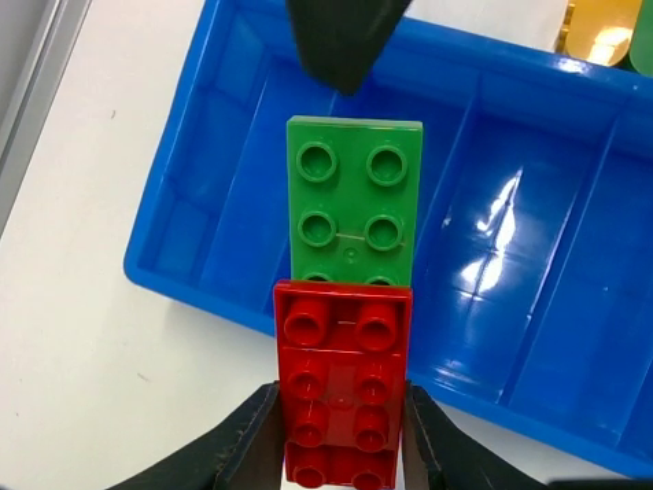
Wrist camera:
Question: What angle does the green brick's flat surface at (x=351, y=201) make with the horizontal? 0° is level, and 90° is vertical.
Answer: 20 deg.

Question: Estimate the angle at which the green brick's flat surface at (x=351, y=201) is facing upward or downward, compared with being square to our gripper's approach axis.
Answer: 30 deg up.

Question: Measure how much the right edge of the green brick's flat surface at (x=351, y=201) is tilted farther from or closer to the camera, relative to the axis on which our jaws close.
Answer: 9 deg closer.

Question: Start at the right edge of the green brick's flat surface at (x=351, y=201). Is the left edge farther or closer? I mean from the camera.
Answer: Farther.

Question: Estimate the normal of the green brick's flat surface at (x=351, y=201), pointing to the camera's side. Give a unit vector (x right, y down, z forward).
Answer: x=-0.23, y=0.19, z=-0.95

